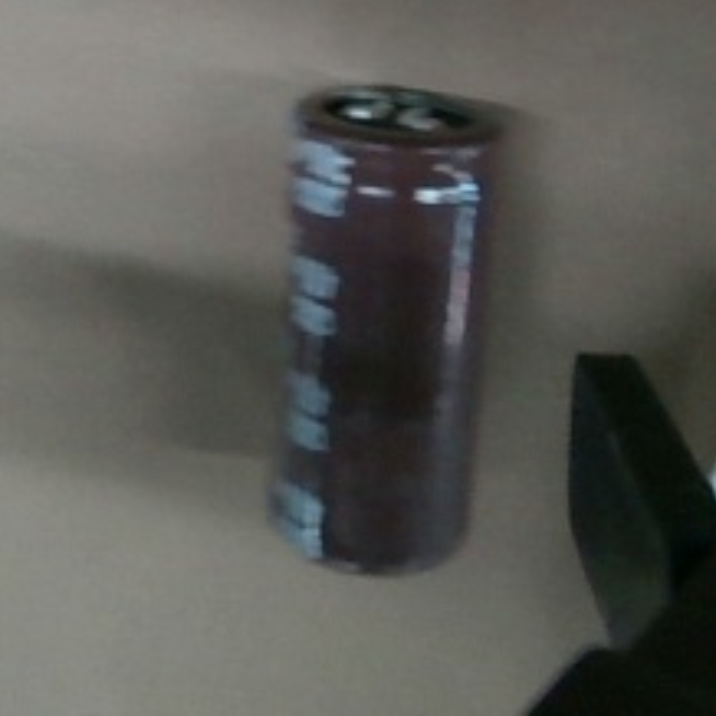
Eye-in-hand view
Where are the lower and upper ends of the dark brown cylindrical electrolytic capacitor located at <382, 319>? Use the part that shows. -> <369, 572> and <394, 88>
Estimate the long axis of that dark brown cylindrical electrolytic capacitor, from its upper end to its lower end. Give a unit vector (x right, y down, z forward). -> [-0.06, 0.91, 0.40]
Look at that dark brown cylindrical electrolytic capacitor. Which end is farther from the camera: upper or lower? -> Lower.
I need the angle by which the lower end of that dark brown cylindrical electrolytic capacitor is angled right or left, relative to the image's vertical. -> Left by 3 degrees.
